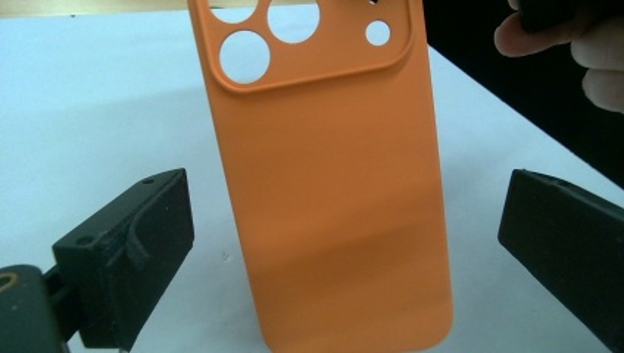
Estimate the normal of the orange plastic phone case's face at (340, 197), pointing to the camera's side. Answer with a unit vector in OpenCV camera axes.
(-0.01, 0.18, -0.98)
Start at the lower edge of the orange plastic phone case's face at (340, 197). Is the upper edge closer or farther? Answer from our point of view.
Closer
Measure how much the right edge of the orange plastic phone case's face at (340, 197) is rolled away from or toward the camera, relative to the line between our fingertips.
1 deg toward
